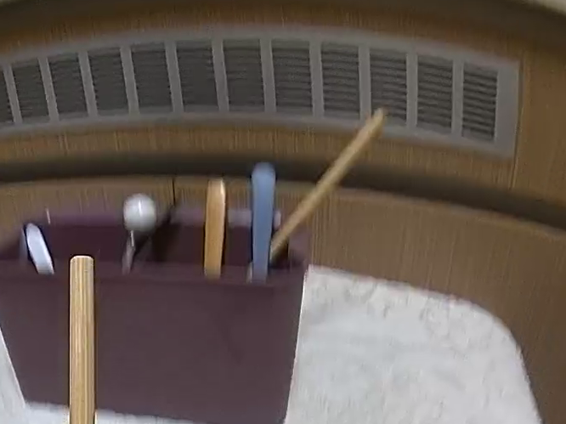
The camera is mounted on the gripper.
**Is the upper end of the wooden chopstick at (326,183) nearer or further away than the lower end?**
Further away

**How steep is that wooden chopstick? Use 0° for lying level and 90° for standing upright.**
45°

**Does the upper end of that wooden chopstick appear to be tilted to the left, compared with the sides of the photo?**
No

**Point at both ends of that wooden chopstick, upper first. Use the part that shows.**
(385,111) and (266,256)

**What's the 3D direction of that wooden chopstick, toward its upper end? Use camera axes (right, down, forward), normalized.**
[0.64, -0.76, 0.07]

